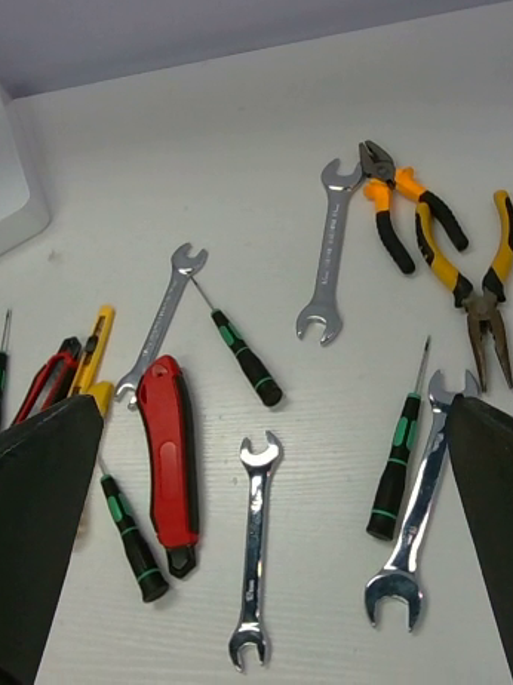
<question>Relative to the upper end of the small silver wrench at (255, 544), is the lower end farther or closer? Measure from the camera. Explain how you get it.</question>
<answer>Ends: lower (248, 671); upper (262, 431)
Axis, upper to lower (right, down, forward): x=-0.06, y=0.88, z=-0.46
Result: closer</answer>
